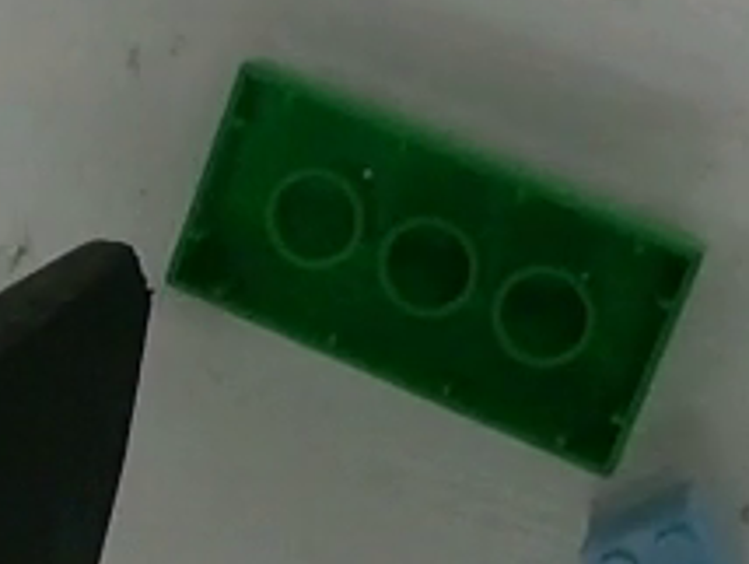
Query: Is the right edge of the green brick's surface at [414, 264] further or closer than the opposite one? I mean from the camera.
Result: closer
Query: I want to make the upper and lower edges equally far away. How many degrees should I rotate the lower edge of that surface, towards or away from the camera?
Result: turn it 10° towards the camera
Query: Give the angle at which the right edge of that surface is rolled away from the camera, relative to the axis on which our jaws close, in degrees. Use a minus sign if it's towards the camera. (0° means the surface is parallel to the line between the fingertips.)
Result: -8
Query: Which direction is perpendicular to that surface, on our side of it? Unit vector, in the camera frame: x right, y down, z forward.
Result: [-0.24, 0.18, -0.95]
